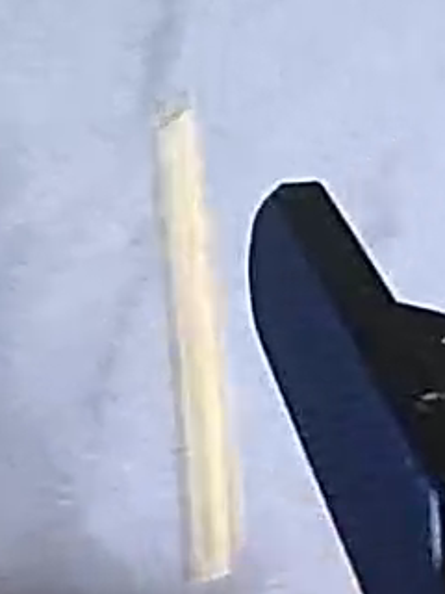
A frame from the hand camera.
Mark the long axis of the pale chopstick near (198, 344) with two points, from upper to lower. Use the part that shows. (170, 106) and (219, 580)
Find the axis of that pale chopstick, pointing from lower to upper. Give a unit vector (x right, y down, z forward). x=-0.13, y=-0.89, z=0.43
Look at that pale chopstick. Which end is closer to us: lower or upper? the lower end
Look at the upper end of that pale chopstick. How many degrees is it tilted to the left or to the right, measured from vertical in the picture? to the left by 6 degrees
